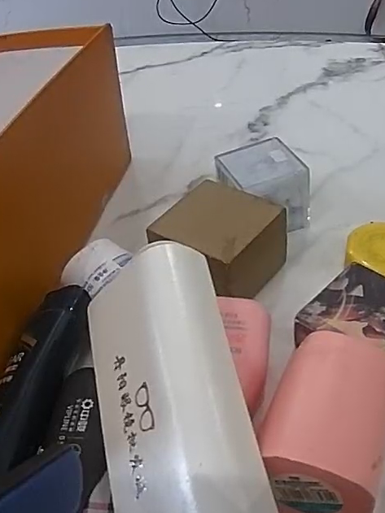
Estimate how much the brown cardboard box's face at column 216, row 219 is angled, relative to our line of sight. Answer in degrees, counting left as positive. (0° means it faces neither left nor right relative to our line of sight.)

8

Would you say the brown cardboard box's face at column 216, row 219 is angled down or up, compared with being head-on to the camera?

up

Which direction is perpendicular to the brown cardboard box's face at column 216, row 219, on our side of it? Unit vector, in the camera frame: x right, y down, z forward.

[-0.12, -0.74, -0.67]

